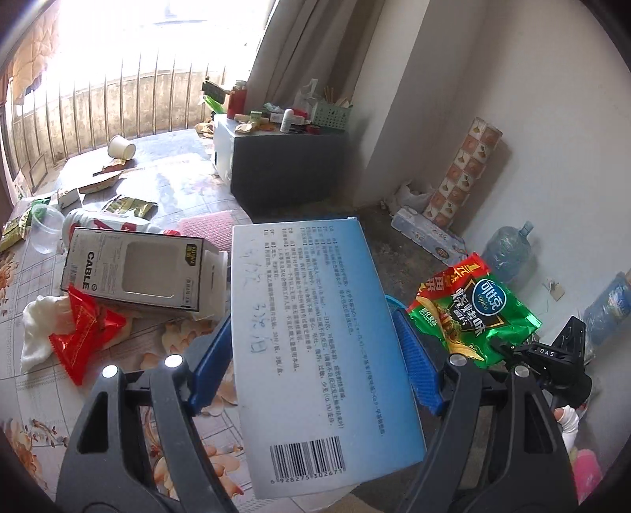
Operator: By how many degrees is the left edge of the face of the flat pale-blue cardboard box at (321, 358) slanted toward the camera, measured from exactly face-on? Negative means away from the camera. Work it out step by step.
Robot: Normal (right, down, forward): [0.11, -0.60, -0.79]
Result: 8
